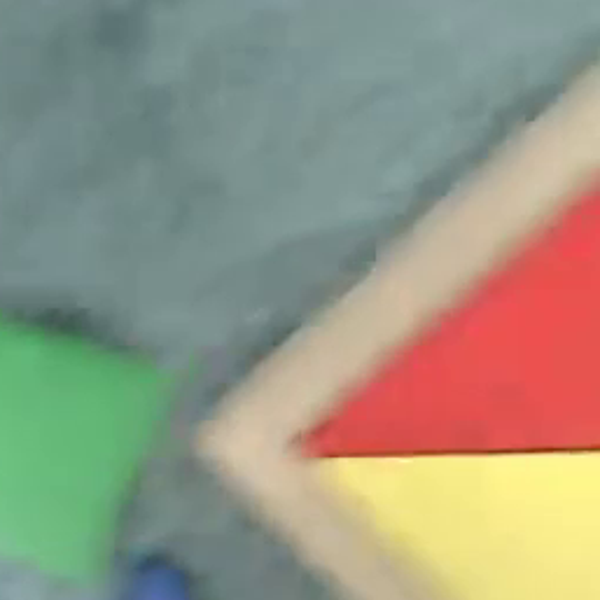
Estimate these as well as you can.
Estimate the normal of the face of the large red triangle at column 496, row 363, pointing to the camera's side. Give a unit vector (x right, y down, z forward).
x=0.31, y=0.17, z=-0.94

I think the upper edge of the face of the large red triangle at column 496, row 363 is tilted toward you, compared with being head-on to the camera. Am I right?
Yes.

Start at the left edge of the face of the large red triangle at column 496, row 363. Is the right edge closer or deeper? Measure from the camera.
Deeper.

